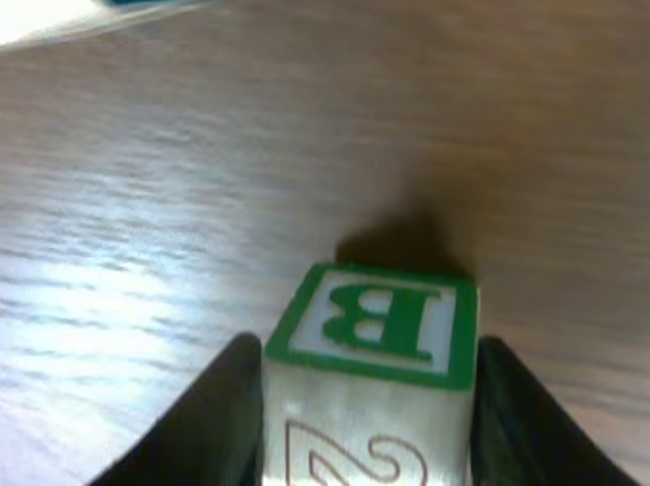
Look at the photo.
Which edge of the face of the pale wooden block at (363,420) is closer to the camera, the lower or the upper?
Upper.
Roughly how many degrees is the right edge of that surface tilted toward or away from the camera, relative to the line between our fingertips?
Toward by 8°.
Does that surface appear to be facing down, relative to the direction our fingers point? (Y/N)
N
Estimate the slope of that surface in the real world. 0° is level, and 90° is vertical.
10°.
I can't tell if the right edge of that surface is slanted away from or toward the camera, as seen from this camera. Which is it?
Toward.
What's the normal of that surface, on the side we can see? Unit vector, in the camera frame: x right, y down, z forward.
x=-0.21, y=0.32, z=-0.92
